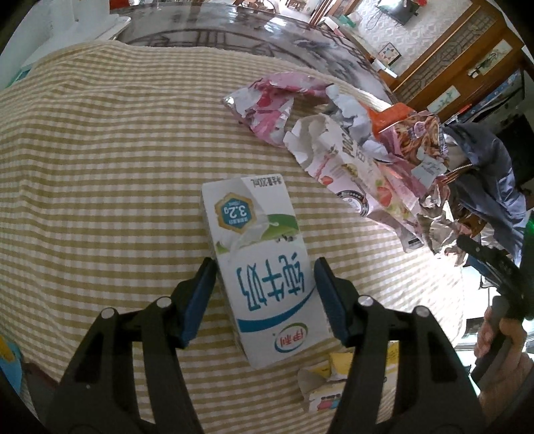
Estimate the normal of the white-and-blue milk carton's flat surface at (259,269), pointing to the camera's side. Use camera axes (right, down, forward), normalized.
[0.30, -0.27, -0.92]
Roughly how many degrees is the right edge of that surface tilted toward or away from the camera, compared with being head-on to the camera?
15° away.
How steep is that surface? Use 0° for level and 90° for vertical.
3°.
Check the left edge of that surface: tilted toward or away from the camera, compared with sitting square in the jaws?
Toward.
